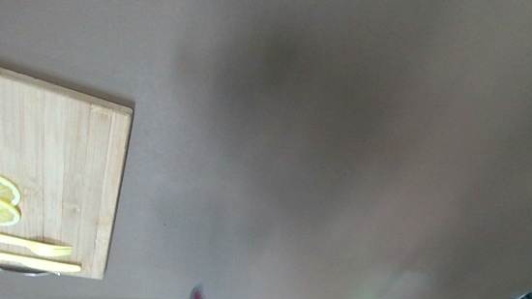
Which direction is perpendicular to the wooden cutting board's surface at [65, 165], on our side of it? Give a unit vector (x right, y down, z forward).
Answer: (0.02, 0.57, -0.82)
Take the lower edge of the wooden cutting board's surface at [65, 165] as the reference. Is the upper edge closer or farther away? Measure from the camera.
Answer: closer
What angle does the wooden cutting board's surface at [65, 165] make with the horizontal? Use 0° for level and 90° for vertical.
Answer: 1 deg
